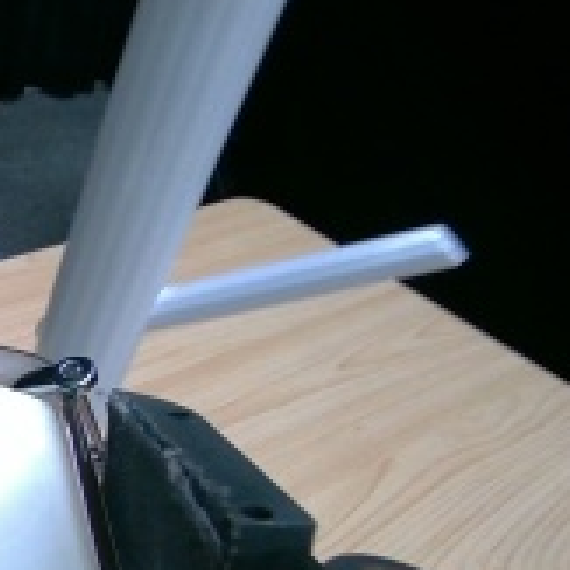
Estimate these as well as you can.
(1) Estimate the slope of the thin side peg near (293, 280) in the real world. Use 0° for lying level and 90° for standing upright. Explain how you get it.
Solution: Ends: right (465, 241); left (149, 312)
Axis, left to right (right, down, forward): [0.98, -0.21, -0.06]
Up: [0.37, -0.80, -0.48]
Result: 33°
